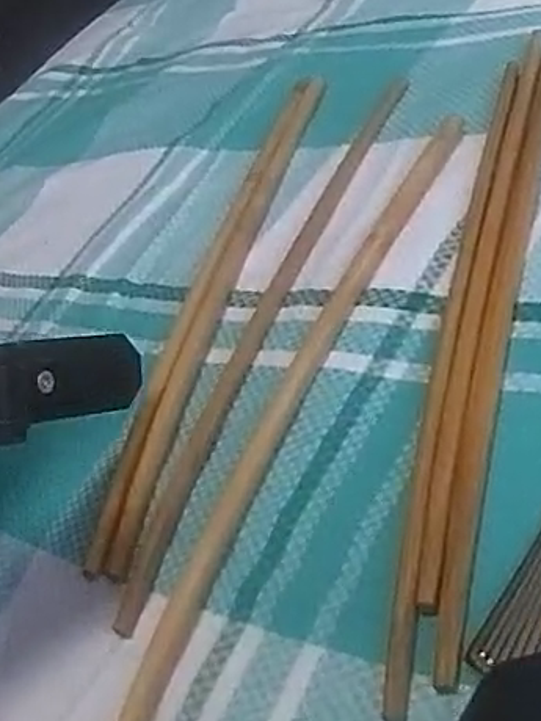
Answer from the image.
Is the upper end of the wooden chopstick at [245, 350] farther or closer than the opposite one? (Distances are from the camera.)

Farther

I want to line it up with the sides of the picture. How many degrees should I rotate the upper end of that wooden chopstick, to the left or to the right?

Turn it 27° to the left

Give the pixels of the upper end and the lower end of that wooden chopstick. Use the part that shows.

[403, 81] and [120, 634]

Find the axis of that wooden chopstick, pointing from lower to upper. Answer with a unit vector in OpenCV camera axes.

(0.38, -0.71, 0.59)

